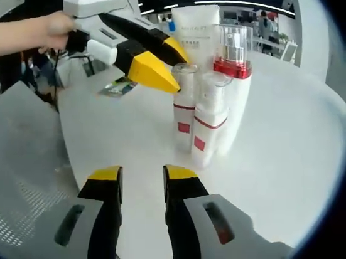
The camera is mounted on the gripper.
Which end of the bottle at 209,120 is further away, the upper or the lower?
Lower.

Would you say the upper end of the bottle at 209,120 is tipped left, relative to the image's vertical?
No.

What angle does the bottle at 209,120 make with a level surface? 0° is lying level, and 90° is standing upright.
83 degrees.

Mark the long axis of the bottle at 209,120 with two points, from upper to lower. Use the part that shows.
214,71 and 199,167

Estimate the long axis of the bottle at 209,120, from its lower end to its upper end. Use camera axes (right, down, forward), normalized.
(0.00, -0.79, -0.61)

